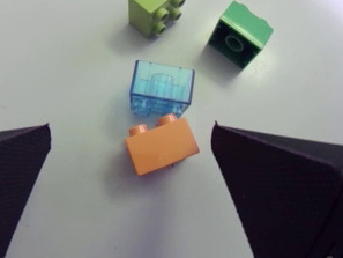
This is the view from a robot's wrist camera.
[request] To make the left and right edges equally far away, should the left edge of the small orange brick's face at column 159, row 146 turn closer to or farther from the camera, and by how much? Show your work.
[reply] Normal (right, down, forward): (0.13, -0.14, -0.98)
Result: Turn it farther from the camera by 5°.
